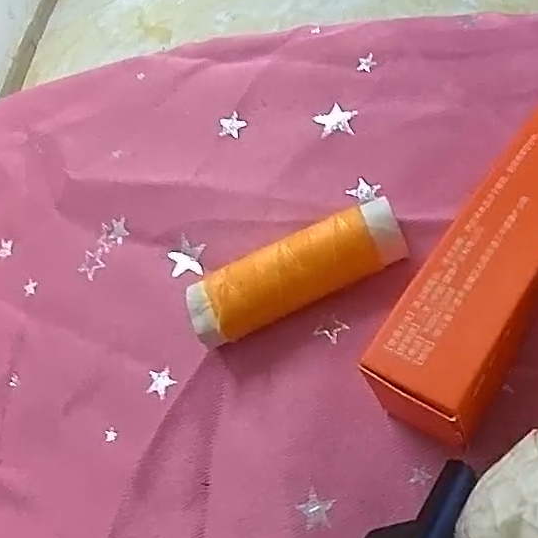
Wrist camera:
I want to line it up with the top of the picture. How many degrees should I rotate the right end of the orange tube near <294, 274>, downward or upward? turn it down by 26°
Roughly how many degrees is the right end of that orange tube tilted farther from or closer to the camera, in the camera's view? closer by 5°
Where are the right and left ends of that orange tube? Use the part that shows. <398, 226> and <192, 326>
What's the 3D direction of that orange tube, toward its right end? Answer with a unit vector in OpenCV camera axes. x=0.90, y=-0.41, z=-0.13
